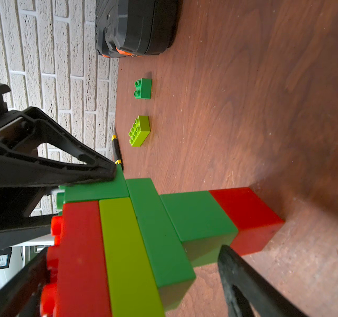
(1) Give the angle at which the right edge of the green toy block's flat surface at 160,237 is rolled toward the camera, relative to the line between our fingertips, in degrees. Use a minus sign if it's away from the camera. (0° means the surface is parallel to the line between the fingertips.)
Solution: -8
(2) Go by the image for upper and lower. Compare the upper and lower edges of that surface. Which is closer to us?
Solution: lower
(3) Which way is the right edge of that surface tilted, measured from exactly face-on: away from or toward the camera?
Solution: away
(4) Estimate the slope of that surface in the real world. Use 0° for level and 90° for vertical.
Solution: 89 degrees
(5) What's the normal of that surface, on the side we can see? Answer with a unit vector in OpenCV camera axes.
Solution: x=0.23, y=-0.85, z=-0.47
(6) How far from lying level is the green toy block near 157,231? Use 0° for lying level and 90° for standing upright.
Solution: 1 degree
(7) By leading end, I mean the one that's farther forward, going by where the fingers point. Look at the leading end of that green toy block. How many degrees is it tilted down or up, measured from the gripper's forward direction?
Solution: 6 degrees up
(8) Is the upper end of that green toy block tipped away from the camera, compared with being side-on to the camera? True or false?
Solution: true
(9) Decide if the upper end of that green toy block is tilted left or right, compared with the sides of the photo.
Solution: left
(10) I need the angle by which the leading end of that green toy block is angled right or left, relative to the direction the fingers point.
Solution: 15 degrees left
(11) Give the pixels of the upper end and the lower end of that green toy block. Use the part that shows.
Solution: 136,175 and 184,303
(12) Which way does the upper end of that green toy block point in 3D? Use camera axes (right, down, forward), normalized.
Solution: x=-0.39, y=-0.53, z=0.75
